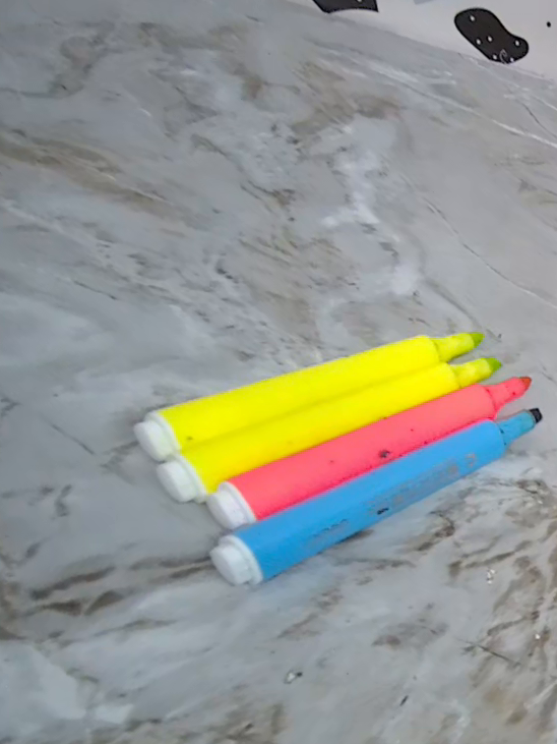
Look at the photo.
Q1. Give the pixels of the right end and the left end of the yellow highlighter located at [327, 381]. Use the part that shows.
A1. [482, 334] and [137, 439]

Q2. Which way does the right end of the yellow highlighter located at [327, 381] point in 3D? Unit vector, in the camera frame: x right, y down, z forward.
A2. (0.86, -0.33, 0.39)

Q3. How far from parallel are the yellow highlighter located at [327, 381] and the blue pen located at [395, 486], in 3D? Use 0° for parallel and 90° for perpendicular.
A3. 2°

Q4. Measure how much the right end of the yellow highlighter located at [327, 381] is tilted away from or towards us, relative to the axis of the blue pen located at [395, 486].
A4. towards by 1°

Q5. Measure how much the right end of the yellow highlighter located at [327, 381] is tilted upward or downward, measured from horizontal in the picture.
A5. up by 17°

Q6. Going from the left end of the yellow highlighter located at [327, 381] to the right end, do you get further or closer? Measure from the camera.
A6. further

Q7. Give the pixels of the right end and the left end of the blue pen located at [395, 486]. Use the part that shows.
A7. [541, 414] and [219, 573]

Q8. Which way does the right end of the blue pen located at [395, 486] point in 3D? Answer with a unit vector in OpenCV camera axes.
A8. (0.84, -0.36, 0.41)

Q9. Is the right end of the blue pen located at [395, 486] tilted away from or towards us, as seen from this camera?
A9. away

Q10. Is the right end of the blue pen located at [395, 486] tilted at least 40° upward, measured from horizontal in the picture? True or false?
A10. false

